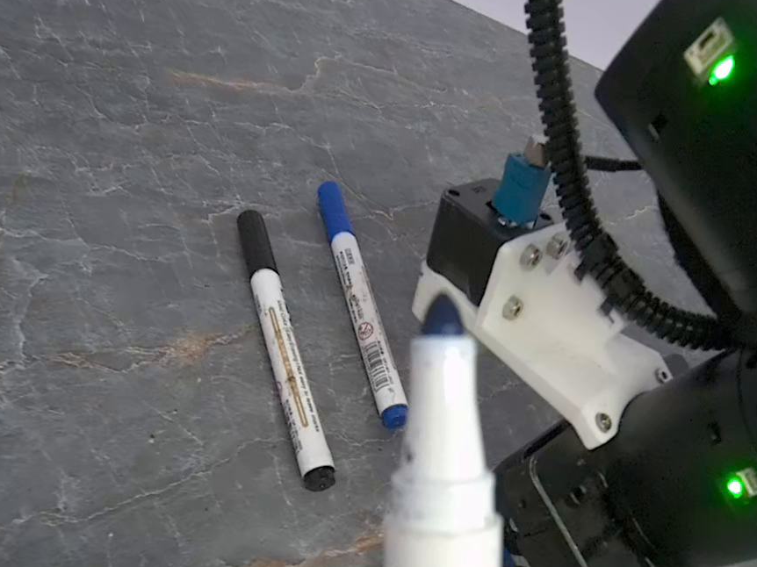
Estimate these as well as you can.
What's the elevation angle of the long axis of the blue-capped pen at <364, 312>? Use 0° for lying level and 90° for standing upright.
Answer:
1°
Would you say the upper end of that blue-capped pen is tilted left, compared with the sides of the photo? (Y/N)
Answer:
Y
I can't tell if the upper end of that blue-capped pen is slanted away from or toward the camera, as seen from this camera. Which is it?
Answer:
away
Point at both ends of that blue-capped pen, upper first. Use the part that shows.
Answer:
<324, 182> and <399, 429>
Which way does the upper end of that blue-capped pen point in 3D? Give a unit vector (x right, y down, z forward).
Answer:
(-0.26, -0.75, 0.61)
